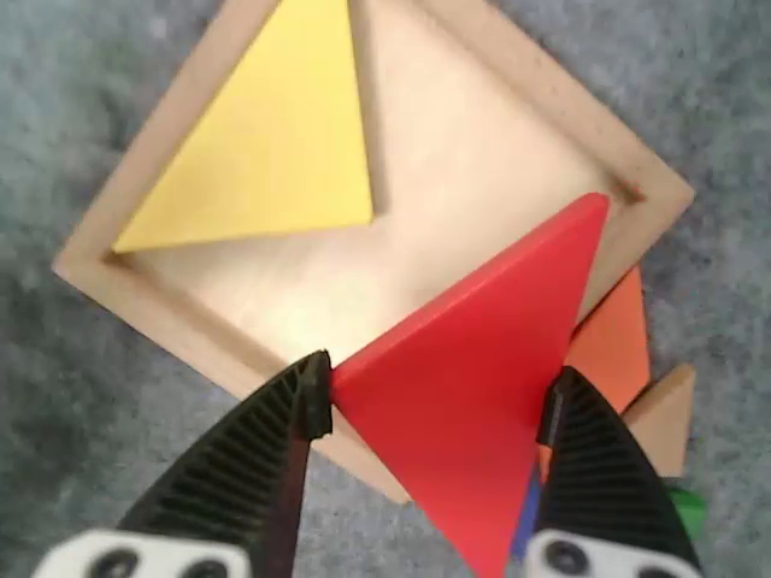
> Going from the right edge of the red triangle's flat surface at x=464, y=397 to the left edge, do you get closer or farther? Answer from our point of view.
Closer
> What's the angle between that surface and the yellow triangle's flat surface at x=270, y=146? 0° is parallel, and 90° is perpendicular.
17°
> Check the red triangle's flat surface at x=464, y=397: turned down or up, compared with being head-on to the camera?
Down
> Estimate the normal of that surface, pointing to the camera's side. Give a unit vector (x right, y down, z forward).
(0.23, 0.41, -0.89)
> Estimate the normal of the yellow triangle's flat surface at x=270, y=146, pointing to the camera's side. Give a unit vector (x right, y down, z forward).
(-0.02, 0.25, -0.97)
